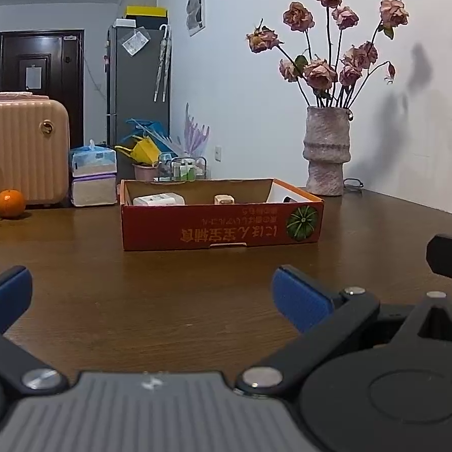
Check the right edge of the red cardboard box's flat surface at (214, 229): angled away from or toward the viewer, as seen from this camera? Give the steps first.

Normal (right, down, forward): x=0.25, y=0.31, z=-0.92
Result: away

